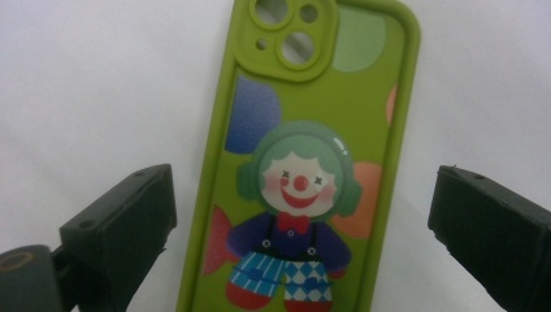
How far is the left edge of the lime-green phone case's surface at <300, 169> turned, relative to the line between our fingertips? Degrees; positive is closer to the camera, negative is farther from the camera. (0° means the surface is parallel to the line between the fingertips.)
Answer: 2
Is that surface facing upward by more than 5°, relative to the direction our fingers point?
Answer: Yes
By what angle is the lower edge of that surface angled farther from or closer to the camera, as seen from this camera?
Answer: 4° farther
